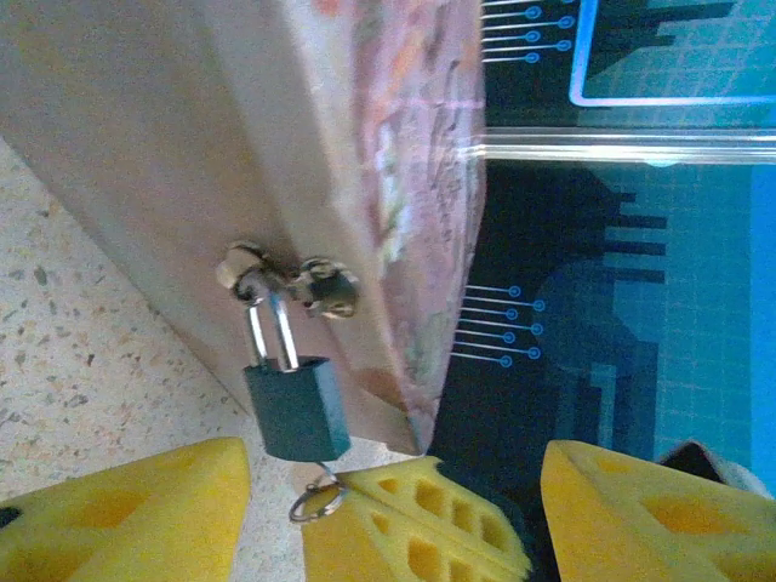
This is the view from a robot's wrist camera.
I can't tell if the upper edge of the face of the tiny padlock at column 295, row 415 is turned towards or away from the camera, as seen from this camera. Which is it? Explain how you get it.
Normal (right, down, forward): x=-0.33, y=0.14, z=-0.93
Result: towards the camera
